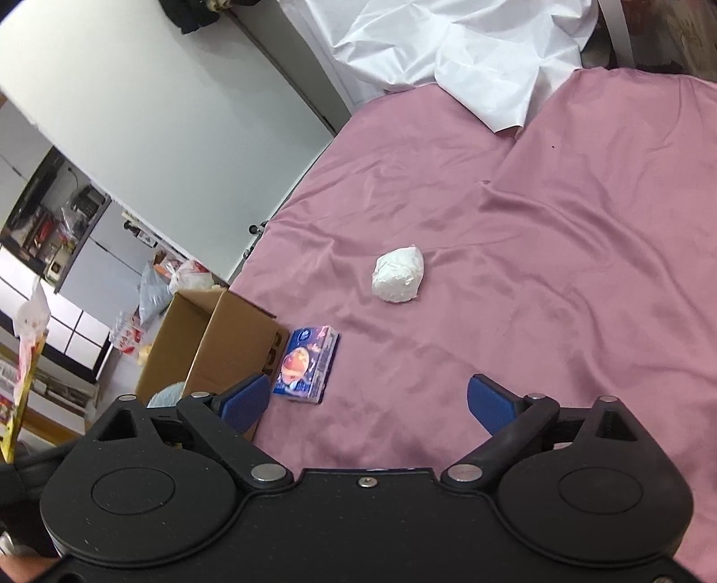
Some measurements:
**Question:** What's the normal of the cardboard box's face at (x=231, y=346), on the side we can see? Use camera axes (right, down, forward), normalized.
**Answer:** x=0.72, y=-0.06, z=-0.69

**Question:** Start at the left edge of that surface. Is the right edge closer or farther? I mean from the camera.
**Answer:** farther

